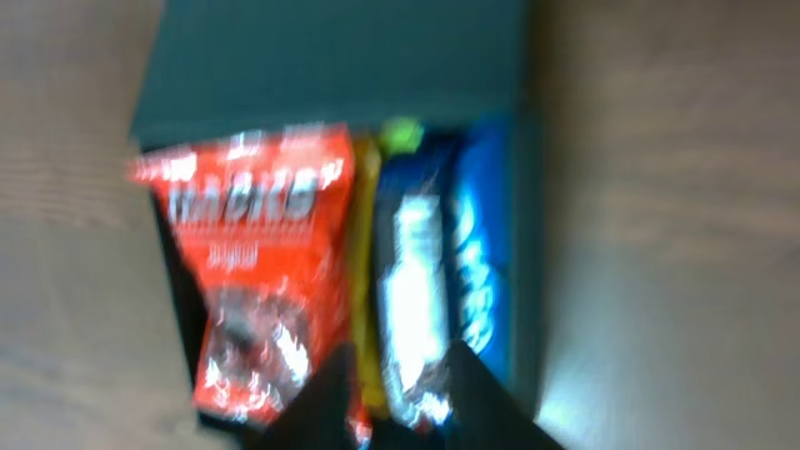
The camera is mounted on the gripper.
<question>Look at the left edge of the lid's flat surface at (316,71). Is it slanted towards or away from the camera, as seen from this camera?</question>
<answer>Away from the camera</answer>
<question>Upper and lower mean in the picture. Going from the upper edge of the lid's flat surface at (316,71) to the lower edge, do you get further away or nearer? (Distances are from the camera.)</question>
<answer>Nearer</answer>
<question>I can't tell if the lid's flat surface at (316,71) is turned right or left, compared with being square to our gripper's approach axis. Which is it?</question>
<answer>Left</answer>
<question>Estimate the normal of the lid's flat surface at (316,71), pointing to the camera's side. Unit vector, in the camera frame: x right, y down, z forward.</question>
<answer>[-0.39, -0.20, -0.90]</answer>
